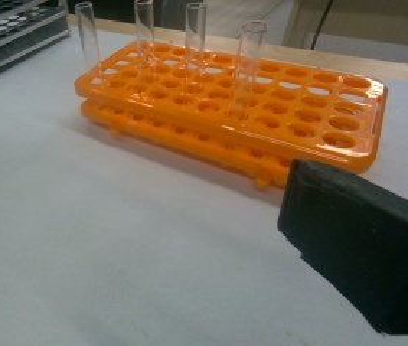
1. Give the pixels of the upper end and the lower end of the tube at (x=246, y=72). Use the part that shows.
(x=256, y=20) and (x=236, y=119)
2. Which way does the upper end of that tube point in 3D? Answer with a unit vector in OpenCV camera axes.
(0.09, -0.69, -0.72)
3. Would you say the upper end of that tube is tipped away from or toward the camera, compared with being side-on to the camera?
toward the camera
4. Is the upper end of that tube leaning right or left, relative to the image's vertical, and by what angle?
11° right
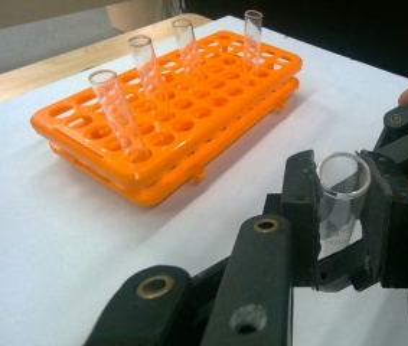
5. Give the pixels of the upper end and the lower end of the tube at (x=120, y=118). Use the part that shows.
(x=98, y=70) and (x=139, y=161)
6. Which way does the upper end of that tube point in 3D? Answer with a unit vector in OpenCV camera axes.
(-0.15, -0.66, -0.74)
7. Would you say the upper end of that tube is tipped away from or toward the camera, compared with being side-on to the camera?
toward the camera
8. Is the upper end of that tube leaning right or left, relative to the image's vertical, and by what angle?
24° left
